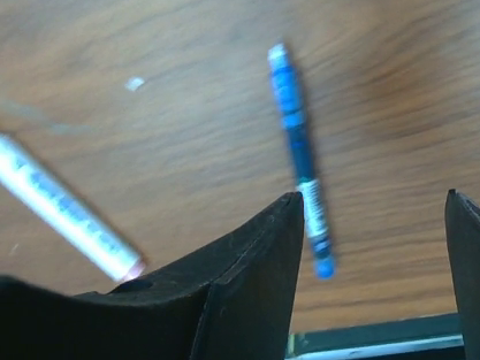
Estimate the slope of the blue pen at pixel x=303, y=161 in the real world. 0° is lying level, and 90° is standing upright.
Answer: 1 degree
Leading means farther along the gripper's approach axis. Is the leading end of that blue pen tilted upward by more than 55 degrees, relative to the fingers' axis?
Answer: yes
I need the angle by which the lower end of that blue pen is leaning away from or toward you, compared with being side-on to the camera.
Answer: 26 degrees away
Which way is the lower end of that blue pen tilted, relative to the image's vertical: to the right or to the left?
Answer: right
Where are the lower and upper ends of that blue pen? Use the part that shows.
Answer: x=328, y=278 and x=277, y=44
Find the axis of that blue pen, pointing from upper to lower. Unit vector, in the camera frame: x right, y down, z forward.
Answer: (0.25, 0.87, 0.42)
